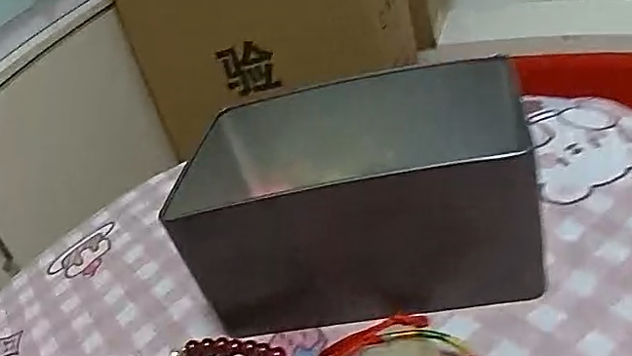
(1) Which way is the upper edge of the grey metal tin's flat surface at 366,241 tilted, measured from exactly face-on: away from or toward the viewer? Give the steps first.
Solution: Normal (right, down, forward): (-0.14, 0.54, -0.83)
Result: toward the viewer
